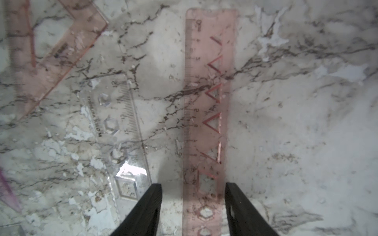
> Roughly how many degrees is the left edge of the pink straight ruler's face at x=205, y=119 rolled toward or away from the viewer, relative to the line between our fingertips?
0 degrees
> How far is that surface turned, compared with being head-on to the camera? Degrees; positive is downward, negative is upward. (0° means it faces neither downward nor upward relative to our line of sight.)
12
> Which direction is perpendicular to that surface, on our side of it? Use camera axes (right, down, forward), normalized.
[-0.01, 0.20, -0.98]
